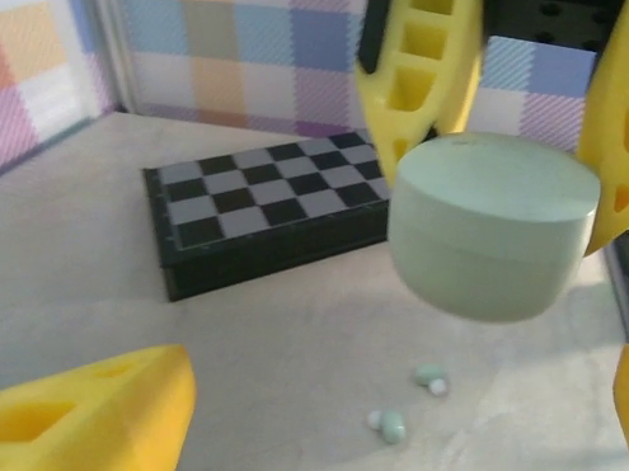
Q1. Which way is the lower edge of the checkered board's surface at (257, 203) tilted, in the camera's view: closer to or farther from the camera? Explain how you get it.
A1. Normal (right, down, forward): x=-0.05, y=-0.80, z=-0.60
Result: closer

